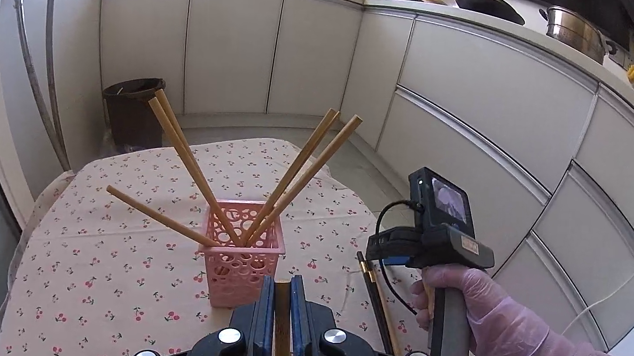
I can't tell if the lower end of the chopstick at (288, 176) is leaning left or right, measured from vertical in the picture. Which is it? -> left
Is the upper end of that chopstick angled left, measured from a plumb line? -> no
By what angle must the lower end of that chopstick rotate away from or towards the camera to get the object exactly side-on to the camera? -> turn it 7° towards the camera
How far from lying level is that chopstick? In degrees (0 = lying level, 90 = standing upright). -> 56°
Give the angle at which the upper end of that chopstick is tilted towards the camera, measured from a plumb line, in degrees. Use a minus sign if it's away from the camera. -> -25
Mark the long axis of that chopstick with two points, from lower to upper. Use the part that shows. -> (241, 244) and (336, 110)
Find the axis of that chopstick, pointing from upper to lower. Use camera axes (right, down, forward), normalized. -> (-0.59, 0.81, 0.06)
